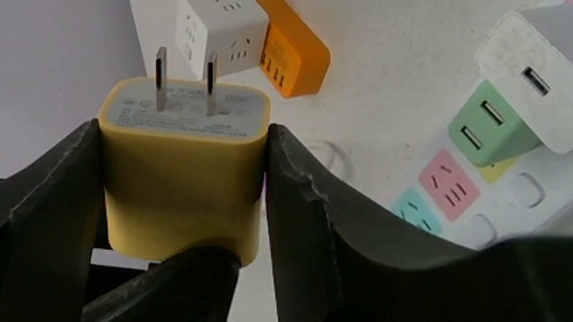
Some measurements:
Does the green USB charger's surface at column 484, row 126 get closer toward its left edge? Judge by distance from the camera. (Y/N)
N
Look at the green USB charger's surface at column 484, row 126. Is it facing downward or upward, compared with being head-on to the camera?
downward
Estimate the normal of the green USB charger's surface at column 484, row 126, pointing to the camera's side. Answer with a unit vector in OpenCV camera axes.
[-0.84, 0.26, -0.48]
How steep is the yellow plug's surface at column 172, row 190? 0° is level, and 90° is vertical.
54 degrees
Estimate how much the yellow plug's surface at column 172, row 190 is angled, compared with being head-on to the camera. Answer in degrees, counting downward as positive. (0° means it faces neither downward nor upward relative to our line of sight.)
41
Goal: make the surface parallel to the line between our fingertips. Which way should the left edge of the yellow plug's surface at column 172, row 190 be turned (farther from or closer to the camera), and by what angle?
turn it 9 degrees closer to the camera
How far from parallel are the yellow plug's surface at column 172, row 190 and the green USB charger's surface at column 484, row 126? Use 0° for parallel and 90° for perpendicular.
54 degrees
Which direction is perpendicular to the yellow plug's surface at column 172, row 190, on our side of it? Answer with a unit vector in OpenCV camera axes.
[-0.05, 0.60, -0.80]
